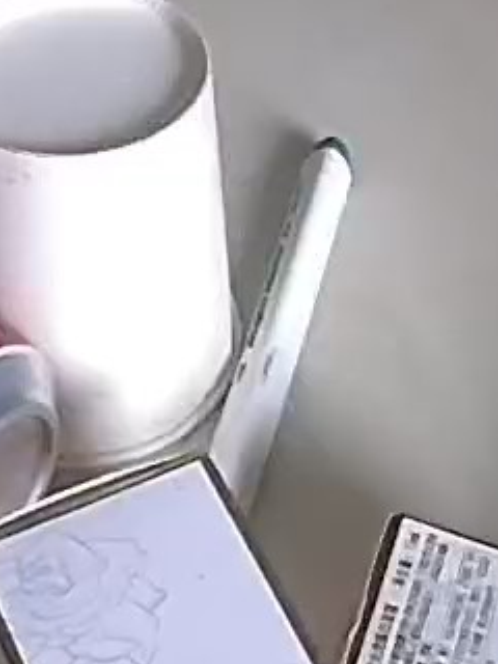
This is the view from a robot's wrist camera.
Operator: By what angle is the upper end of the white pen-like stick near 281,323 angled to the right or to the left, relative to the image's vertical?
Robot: Right by 17 deg
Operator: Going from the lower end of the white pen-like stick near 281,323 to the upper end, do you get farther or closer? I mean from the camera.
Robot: Farther
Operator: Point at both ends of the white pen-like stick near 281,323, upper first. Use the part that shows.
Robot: 337,140 and 222,506
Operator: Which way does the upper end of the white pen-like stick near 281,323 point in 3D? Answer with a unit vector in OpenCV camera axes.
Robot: [0.26, -0.78, 0.57]
